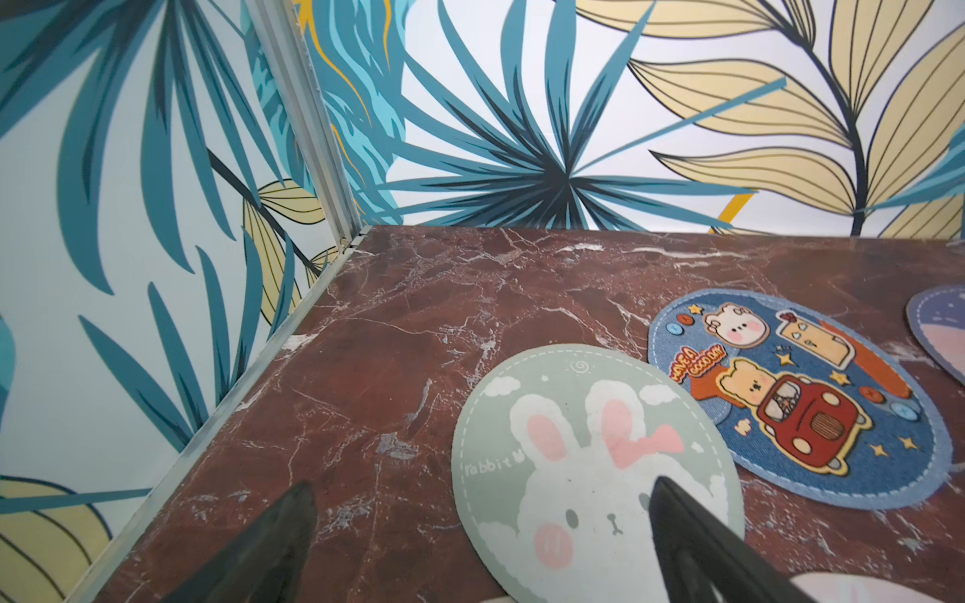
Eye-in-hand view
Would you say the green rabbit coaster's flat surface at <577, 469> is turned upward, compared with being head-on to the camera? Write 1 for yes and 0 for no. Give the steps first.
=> Normal (right, down, forward): (-0.06, -0.76, -0.65)
Result: 1
